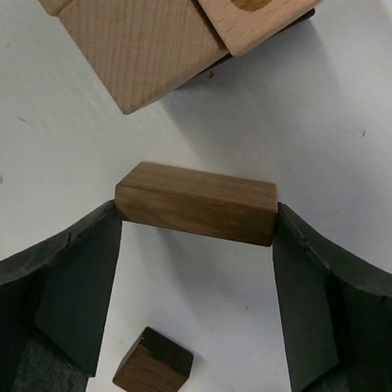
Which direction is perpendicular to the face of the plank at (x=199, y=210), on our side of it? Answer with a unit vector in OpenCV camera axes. [-0.20, 0.40, -0.90]
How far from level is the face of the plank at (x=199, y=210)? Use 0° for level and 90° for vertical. 2 degrees.
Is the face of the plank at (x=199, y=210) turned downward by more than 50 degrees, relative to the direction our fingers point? No.
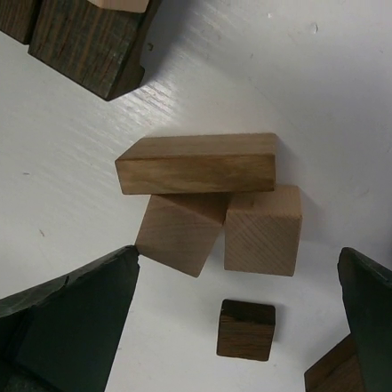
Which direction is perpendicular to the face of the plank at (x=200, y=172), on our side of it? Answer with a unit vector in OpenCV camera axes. [-0.20, 0.40, -0.90]
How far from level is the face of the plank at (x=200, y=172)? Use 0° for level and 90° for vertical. 2 degrees.
